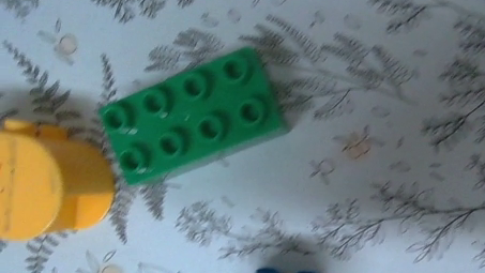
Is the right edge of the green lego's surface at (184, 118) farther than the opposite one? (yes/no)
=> no
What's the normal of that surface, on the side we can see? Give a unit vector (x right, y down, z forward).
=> x=-0.30, y=-0.09, z=-0.95
